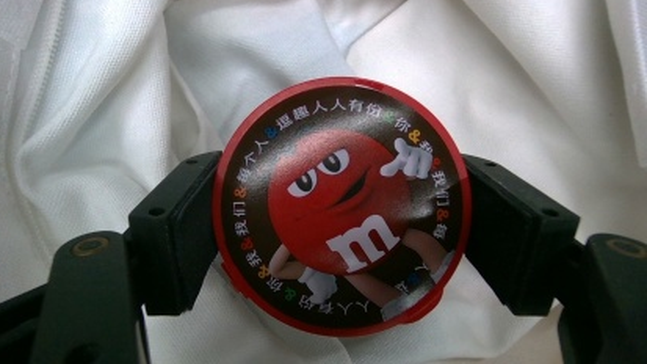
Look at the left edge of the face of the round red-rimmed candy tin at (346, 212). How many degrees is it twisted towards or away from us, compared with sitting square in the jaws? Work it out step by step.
Normal (right, down, forward): (0.02, -0.04, -1.00)
Line between the fingertips: (1.00, 0.00, 0.02)
Result: 0 degrees
